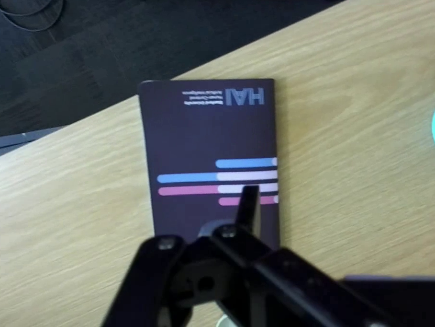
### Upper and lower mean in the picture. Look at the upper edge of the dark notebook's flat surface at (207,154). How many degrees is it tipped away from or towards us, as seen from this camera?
13° towards.

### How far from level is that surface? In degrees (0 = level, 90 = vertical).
1°.

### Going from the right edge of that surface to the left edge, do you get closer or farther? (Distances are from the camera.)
Farther.

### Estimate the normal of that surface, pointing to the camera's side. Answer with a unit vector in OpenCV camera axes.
(-0.13, 0.24, -0.96)

